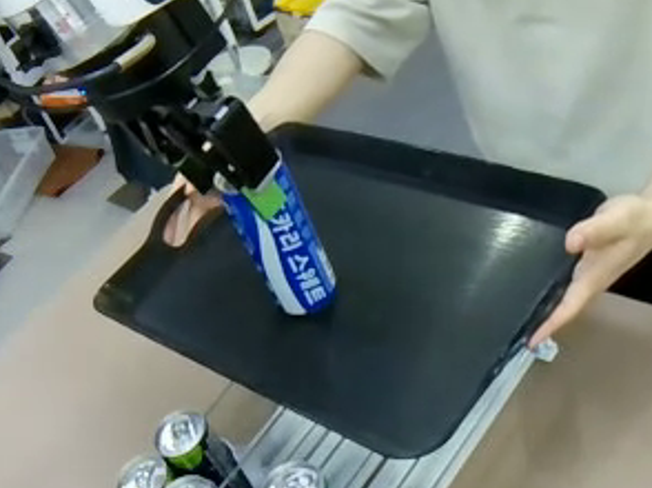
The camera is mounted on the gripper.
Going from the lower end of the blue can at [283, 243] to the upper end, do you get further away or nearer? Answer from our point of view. nearer
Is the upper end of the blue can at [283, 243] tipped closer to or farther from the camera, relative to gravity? closer
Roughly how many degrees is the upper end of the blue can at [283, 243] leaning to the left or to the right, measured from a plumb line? 0°
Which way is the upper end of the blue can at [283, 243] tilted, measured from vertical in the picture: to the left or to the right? left
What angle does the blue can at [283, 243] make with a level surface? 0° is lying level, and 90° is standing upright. 82°
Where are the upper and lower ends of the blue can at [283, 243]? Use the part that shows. [251, 173] and [315, 311]
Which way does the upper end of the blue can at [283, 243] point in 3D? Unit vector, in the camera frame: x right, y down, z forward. (-0.27, -0.66, -0.70)
